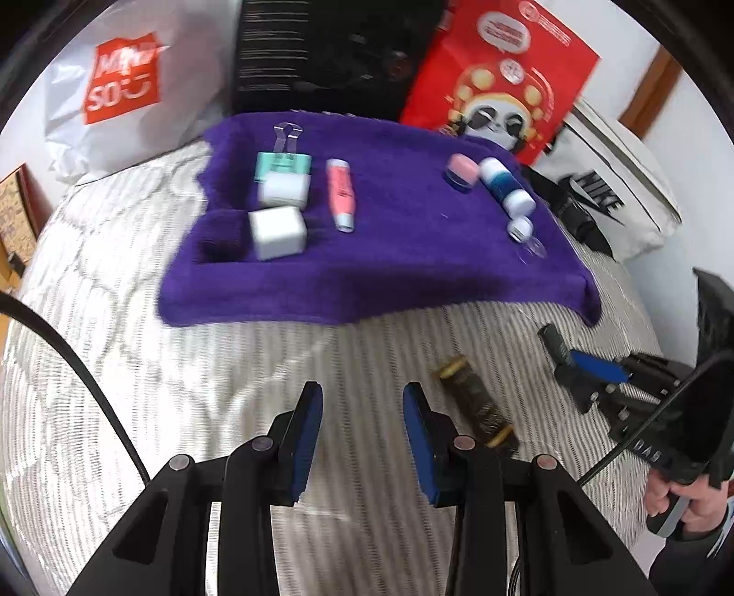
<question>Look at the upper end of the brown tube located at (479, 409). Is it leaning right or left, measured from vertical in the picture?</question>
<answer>Left.</answer>
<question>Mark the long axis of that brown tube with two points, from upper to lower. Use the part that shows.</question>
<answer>(446, 362) and (511, 456)</answer>
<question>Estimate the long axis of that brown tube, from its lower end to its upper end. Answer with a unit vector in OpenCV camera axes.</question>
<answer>[-0.56, -0.75, 0.35]</answer>
